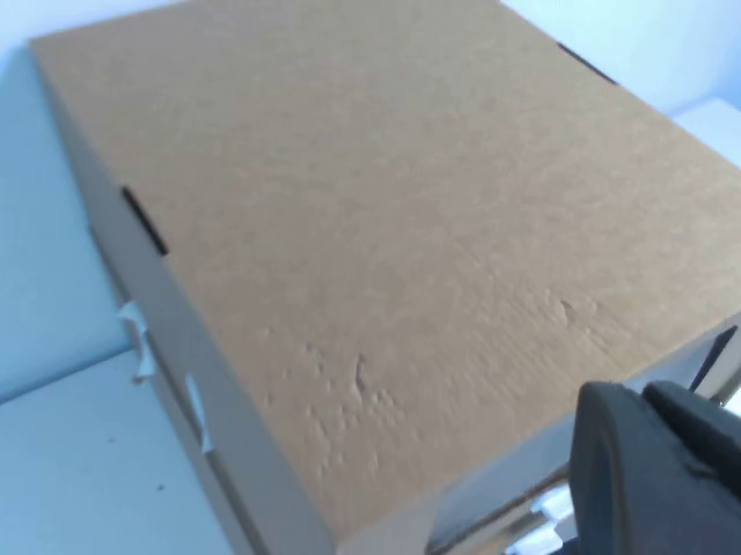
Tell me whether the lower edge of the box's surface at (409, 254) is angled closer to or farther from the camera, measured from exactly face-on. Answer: Closer
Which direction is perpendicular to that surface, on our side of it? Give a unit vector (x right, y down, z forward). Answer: (0.06, -0.65, -0.76)
